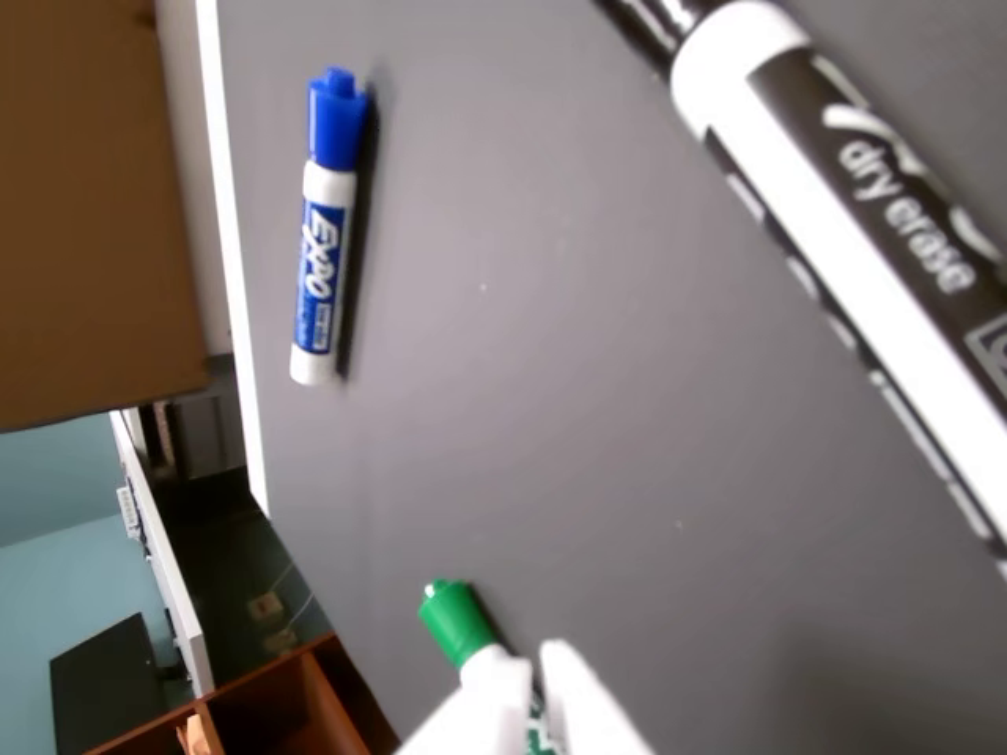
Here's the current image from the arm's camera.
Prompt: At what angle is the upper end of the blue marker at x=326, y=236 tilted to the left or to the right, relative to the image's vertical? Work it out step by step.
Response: Ends: upper x=340, y=69; lower x=313, y=385
Result: right by 5 degrees

